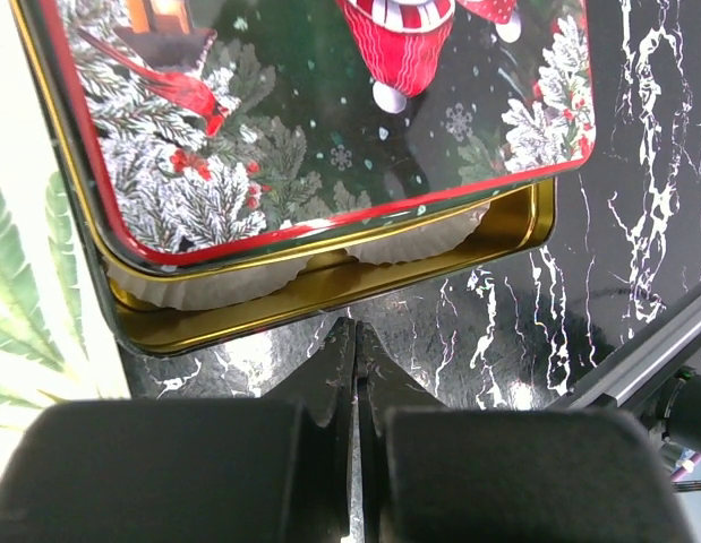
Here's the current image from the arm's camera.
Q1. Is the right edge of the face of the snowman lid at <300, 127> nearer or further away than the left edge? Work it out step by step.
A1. Normal (right, down, forward): [0.49, -0.01, -0.87]
Result: Further away.

